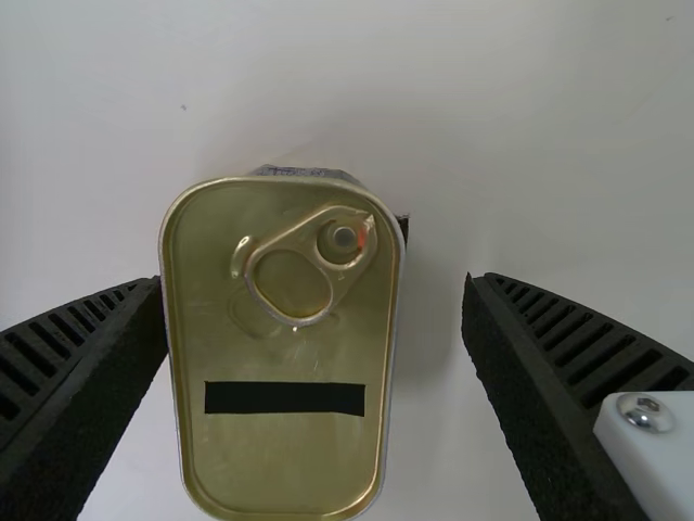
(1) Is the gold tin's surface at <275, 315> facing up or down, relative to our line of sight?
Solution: down
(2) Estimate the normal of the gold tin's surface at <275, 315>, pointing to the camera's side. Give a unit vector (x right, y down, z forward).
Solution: x=0.05, y=0.33, z=-0.94
